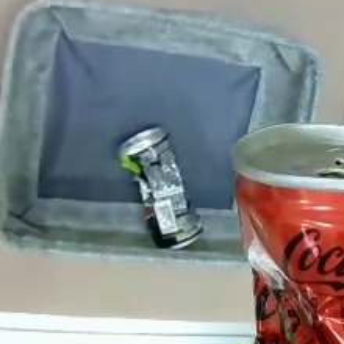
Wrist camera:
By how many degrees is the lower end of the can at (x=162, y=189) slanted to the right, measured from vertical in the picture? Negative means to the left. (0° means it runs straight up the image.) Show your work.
Ends: lower (x=182, y=248); upper (x=142, y=130)
Result: 19
